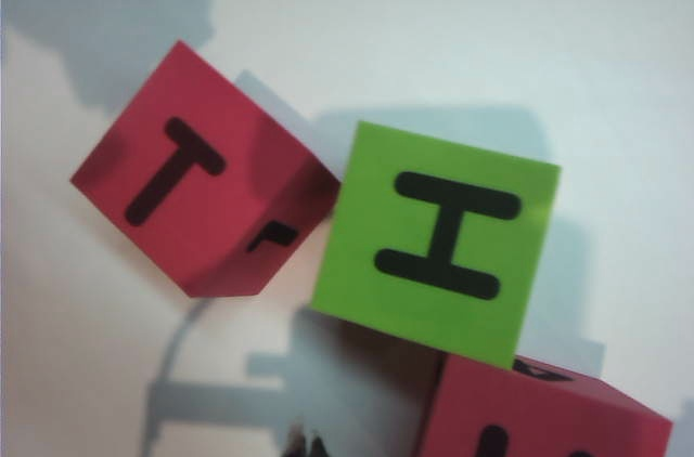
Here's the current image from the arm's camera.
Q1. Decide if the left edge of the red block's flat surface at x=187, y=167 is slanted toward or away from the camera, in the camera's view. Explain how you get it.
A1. Normal (right, down, forward): (-0.18, -0.12, -0.98)
Result: Away.

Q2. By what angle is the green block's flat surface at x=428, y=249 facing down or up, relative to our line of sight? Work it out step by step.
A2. Normal (right, down, forward): (-0.18, -0.11, -0.98)
Result: Up by 4 deg.

